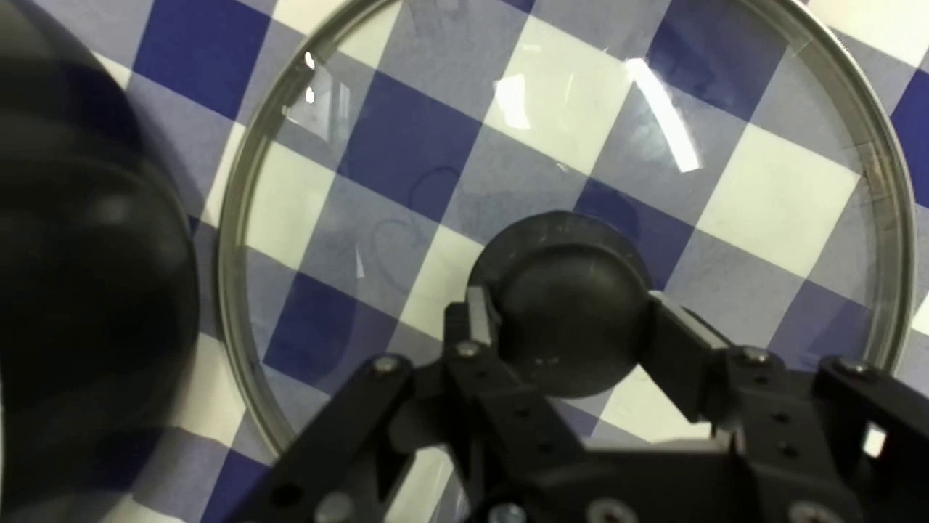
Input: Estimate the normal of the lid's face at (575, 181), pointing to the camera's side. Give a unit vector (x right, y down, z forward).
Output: [-0.06, 0.13, -0.99]
